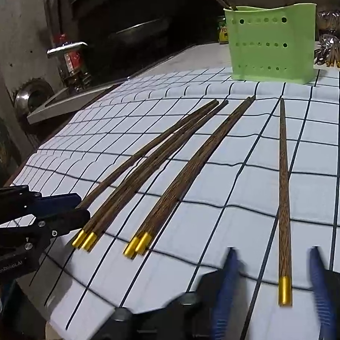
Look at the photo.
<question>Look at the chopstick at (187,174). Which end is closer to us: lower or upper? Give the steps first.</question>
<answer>Ends: lower (130,259); upper (253,96)
Axis, upper to lower (right, down, forward): [-0.54, 0.63, -0.55]
Result: lower</answer>
